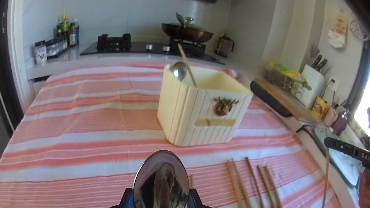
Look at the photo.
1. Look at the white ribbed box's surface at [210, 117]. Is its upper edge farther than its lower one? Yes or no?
No
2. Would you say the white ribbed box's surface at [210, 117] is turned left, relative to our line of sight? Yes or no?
No
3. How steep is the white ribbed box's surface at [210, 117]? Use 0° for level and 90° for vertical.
90 degrees
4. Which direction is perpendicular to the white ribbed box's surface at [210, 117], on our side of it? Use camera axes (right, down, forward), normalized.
[0.35, 0.50, -0.79]
